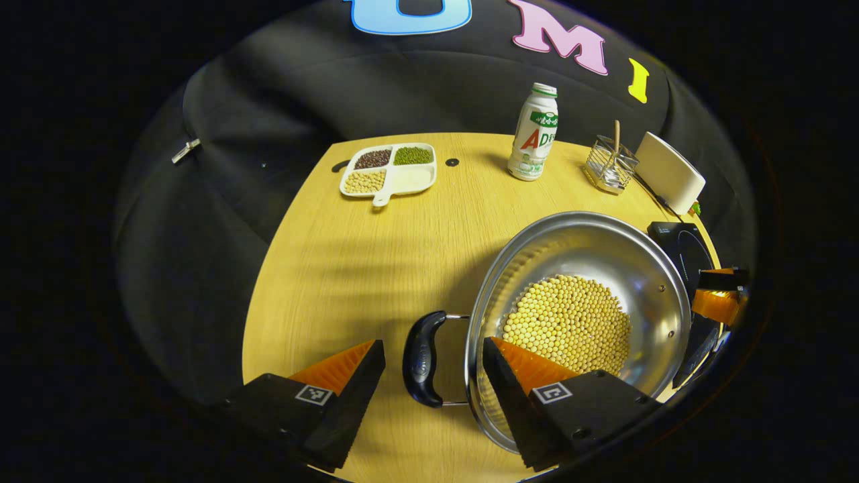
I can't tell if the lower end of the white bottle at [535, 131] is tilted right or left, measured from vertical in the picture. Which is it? Left.
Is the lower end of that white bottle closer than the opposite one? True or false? False.
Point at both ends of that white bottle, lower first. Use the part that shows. [521, 179] and [546, 85]
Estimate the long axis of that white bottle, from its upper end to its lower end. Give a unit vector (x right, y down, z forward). x=-0.01, y=0.63, z=0.77
